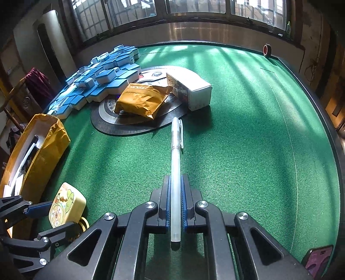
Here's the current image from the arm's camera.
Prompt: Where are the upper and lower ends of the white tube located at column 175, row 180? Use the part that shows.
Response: column 175, row 117 and column 175, row 242

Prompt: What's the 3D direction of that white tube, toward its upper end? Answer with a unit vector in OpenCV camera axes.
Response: [0.02, -0.74, 0.68]

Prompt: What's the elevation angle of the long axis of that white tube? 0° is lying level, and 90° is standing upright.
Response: 6°

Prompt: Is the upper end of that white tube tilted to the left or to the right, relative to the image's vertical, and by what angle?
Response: 0°

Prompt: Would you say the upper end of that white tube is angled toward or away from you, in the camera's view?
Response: away

